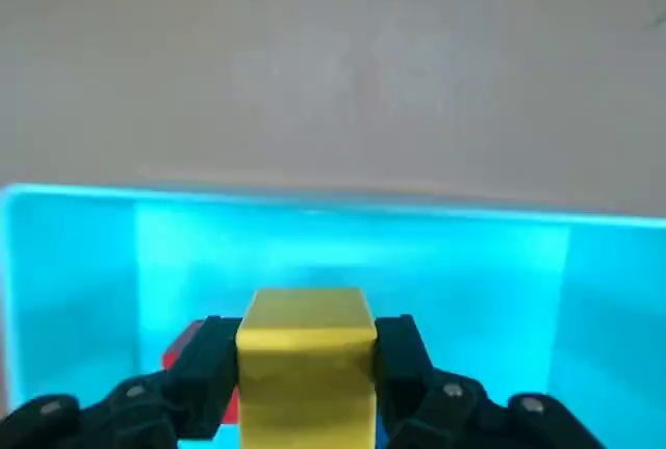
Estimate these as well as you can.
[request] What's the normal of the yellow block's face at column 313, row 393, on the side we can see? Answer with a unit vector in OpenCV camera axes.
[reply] (0.03, 0.23, -0.97)
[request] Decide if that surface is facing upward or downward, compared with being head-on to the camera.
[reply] Down.
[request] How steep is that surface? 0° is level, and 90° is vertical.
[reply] 4°.
